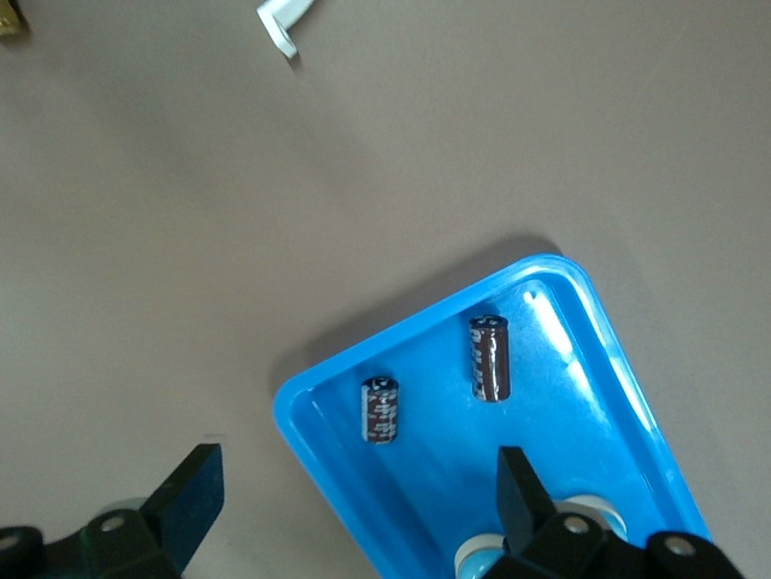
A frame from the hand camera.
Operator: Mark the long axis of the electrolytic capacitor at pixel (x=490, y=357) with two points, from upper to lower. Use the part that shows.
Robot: (x=491, y=315) and (x=490, y=401)
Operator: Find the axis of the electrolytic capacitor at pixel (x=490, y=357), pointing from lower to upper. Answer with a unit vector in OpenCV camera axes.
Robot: x=-0.05, y=-0.96, z=-0.26
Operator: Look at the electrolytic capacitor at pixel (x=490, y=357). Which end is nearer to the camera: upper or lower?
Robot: upper
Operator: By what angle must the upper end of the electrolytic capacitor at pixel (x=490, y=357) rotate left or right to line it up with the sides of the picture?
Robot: turn it 1° left
